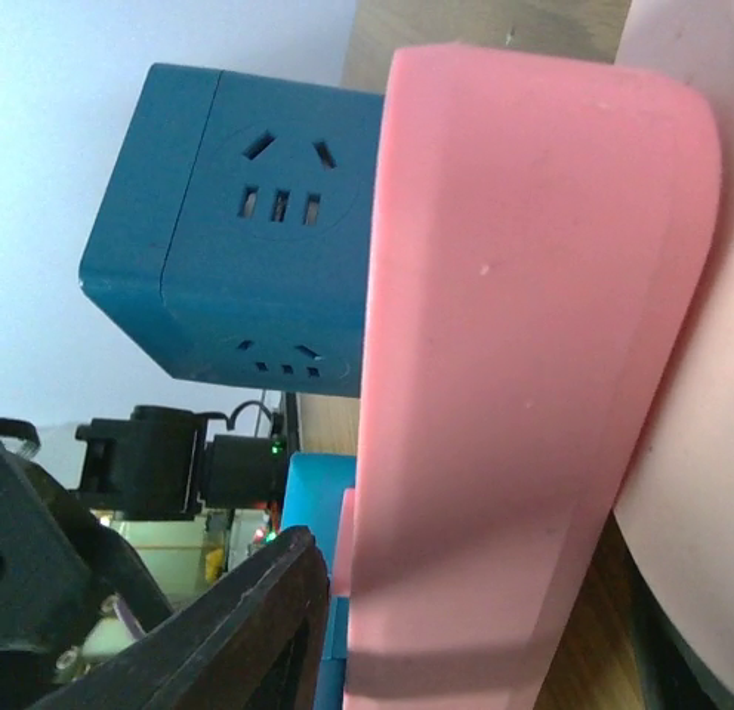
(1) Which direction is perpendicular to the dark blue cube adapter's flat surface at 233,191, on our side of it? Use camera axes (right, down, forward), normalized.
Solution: x=-0.04, y=-0.39, z=-0.92
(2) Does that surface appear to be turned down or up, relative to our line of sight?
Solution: Up
